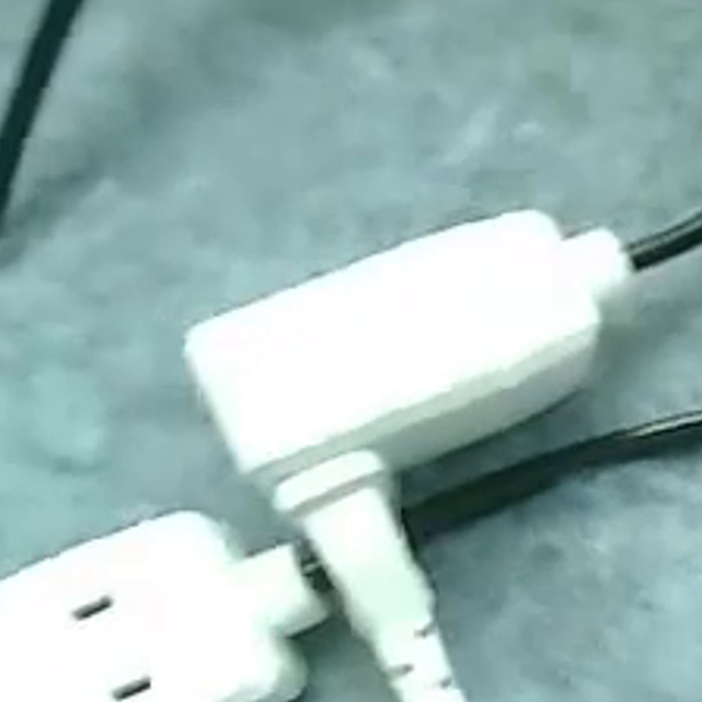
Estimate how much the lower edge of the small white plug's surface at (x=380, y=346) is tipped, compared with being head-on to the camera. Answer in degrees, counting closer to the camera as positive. 16
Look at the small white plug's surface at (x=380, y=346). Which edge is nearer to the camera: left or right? right
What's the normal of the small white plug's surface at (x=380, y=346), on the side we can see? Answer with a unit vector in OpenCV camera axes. [-0.22, -0.26, -0.94]
